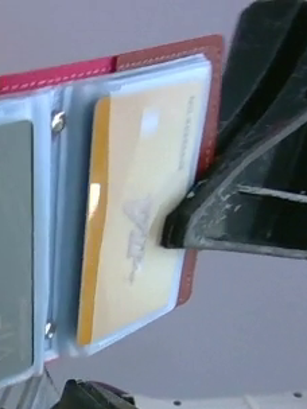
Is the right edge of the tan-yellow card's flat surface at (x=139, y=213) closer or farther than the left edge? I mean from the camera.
farther
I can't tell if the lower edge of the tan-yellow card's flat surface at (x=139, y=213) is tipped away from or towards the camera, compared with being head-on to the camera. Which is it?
away
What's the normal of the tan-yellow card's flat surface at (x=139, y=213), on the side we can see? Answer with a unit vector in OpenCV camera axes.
x=0.83, y=0.23, z=-0.50
